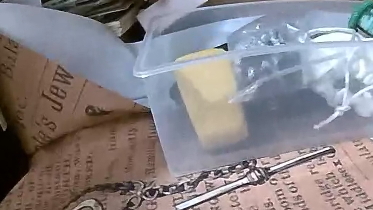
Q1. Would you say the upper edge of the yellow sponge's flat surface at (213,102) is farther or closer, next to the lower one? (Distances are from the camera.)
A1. Closer

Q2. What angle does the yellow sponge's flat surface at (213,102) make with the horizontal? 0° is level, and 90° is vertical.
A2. 83 deg

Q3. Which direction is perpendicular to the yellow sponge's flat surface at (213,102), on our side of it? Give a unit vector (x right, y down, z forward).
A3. [0.08, 0.48, -0.87]

